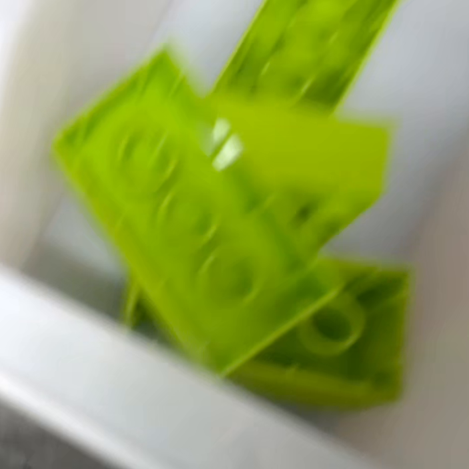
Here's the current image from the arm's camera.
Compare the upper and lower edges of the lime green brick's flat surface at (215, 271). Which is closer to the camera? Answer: The lower edge.
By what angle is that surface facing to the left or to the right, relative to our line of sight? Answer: 20 degrees to the right.
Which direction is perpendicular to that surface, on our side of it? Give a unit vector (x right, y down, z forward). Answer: x=0.34, y=-0.36, z=-0.87
